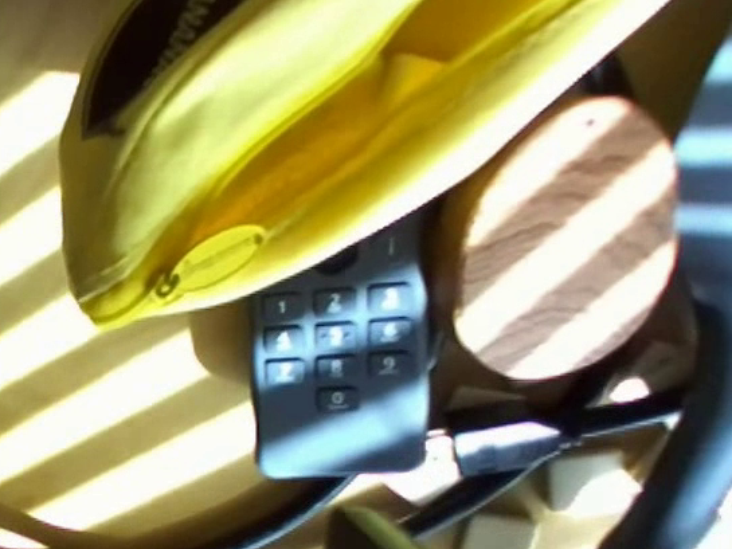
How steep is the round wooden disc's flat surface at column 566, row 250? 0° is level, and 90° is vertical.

17°

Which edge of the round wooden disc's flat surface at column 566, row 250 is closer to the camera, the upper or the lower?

upper

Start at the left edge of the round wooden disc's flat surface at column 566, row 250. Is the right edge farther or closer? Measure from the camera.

farther

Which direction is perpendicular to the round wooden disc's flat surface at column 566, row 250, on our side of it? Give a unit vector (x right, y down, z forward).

[0.39, 0.28, -0.88]

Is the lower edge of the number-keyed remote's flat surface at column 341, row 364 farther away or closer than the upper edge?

farther away

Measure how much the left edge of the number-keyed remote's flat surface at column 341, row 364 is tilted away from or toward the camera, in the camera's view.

toward by 4°

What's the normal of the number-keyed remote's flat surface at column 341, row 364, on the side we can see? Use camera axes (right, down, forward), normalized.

[0.09, 0.23, -0.97]

